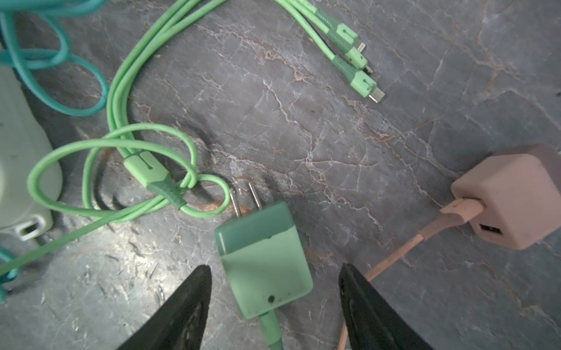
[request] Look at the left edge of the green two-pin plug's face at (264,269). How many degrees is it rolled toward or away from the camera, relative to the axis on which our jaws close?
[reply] 2° toward
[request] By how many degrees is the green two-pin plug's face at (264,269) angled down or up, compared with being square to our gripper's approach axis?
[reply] 28° up
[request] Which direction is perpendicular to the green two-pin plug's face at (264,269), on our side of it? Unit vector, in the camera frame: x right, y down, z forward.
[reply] (0.08, 0.01, -1.00)
